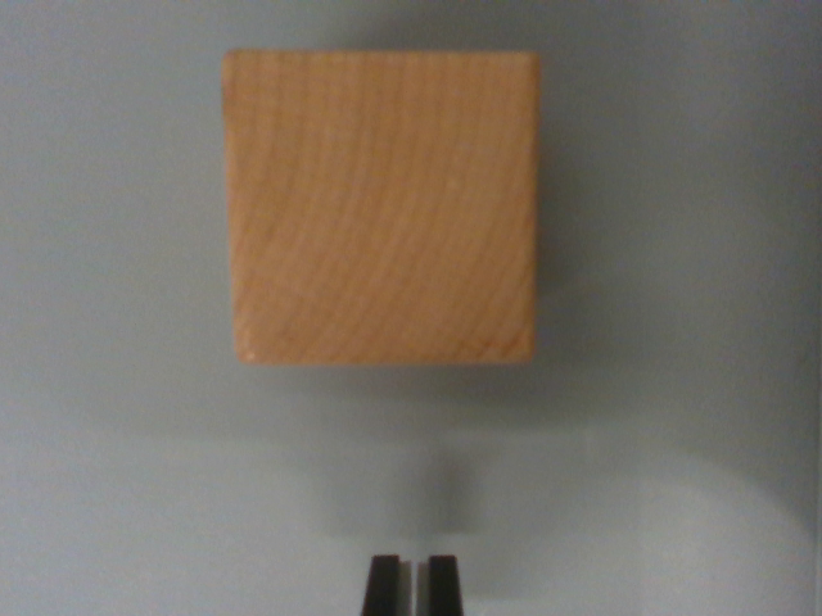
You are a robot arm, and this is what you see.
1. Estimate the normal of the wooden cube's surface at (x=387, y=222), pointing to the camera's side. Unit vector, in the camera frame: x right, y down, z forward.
[0.02, 0.11, -0.99]
